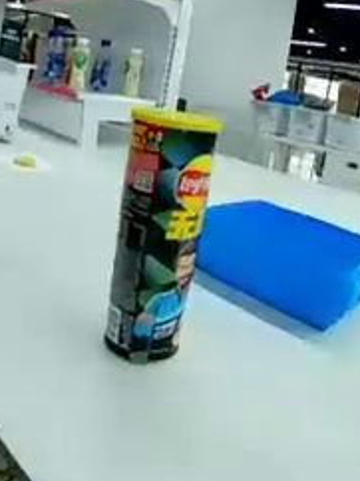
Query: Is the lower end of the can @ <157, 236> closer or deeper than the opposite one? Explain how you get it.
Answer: Ends: lower <141, 361>; upper <174, 110>
Axis, upper to lower (right, down, forward): (-0.14, 0.92, 0.36)
Result: Deeper.
